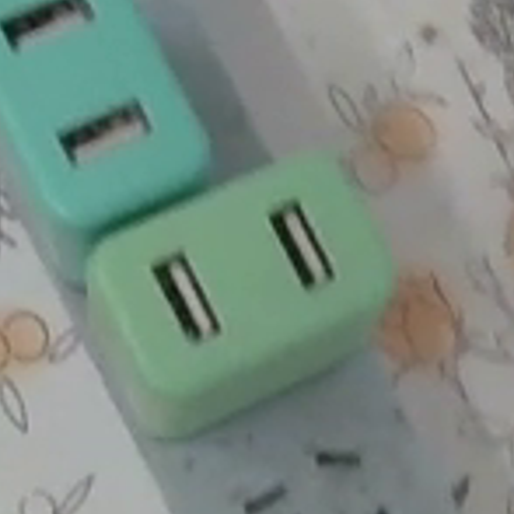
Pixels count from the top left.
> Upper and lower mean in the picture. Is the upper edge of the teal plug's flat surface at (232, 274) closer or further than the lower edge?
further
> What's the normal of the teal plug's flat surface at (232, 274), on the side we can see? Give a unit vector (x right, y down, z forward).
(0.07, -0.24, -0.97)
